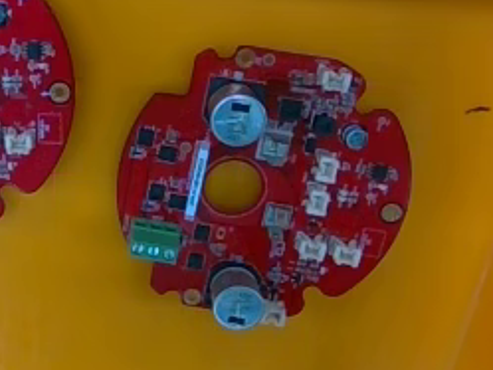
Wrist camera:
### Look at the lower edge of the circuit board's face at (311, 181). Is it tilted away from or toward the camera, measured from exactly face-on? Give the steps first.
Normal (right, down, forward): (0.09, 0.36, -0.93)
Result: away from the camera

